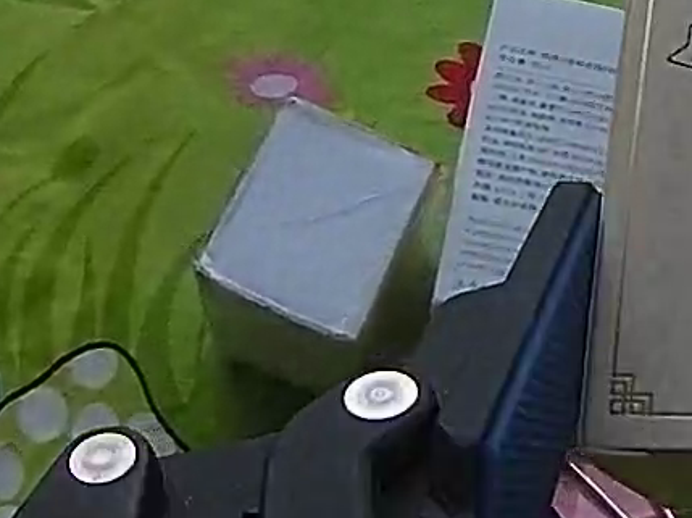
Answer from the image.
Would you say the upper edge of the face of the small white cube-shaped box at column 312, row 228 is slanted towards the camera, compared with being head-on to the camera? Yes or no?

no

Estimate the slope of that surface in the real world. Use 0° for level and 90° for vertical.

2°

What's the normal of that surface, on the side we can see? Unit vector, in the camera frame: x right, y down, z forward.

(0.00, -0.45, -0.89)

